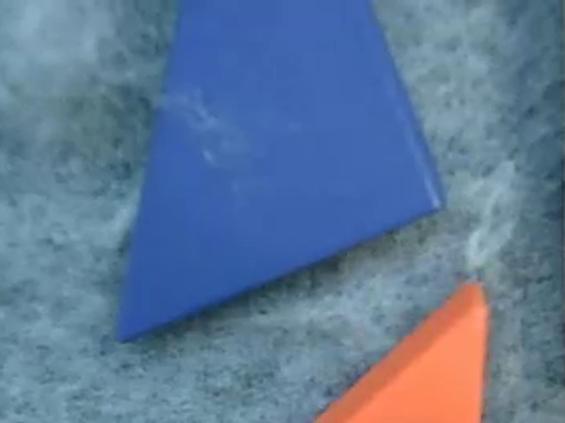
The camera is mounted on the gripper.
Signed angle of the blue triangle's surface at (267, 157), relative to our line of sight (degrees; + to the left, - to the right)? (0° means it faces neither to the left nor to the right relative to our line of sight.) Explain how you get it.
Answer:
Normal (right, down, forward): x=-0.07, y=0.35, z=-0.93
Result: 5
